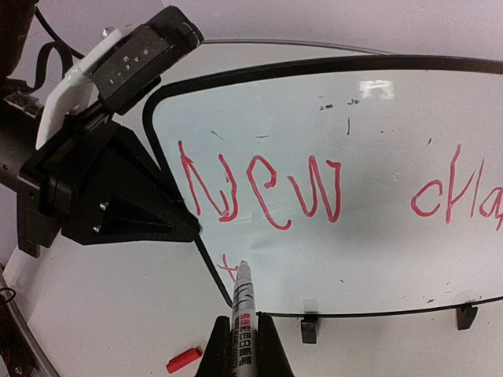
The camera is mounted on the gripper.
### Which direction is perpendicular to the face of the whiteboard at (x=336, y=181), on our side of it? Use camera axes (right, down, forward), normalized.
[-0.18, 0.61, -0.77]

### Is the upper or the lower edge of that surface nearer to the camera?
the upper edge

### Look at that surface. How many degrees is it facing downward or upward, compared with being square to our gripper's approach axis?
downward by 13 degrees

